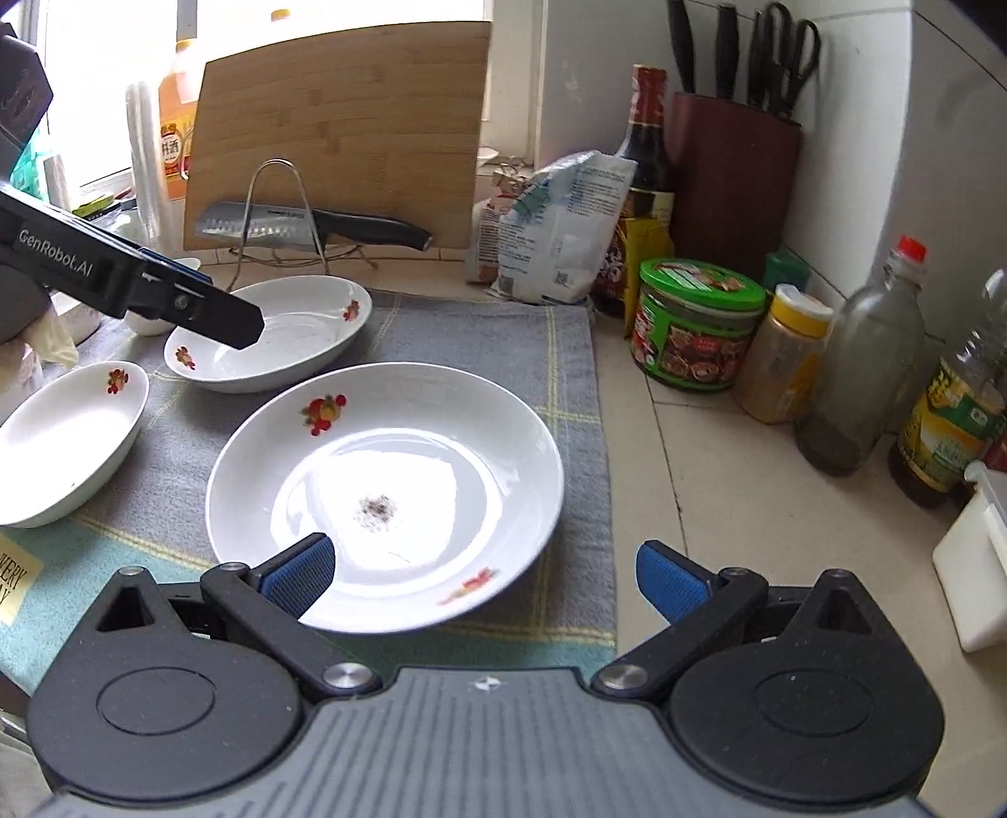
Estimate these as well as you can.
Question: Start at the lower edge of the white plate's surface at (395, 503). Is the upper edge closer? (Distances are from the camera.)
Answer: No.

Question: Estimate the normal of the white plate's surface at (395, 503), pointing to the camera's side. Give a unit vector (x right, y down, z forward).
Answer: x=-0.01, y=-0.79, z=-0.61

